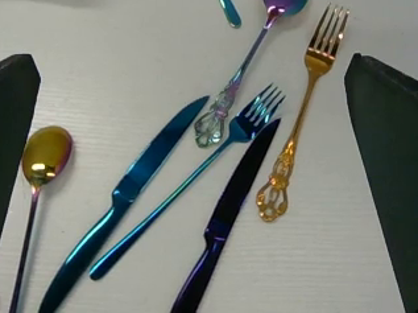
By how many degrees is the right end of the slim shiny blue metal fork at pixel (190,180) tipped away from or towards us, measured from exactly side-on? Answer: 7° away from us
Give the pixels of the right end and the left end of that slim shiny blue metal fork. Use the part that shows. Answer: (279,91) and (91,277)
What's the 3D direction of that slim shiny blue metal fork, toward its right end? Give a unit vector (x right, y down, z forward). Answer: [0.71, -0.68, 0.17]
